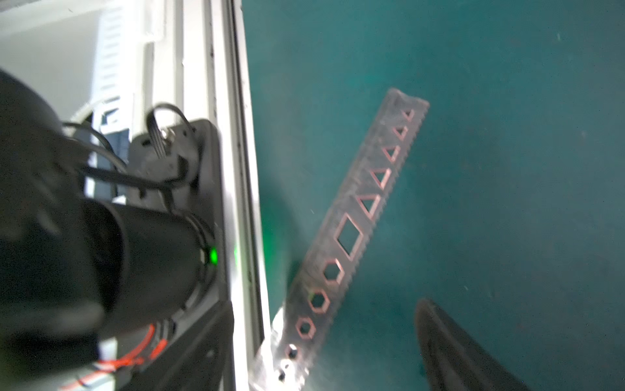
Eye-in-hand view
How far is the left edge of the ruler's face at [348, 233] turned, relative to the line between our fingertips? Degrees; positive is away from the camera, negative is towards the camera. 7
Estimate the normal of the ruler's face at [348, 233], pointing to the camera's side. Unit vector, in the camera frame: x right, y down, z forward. x=-0.15, y=-0.26, z=-0.95
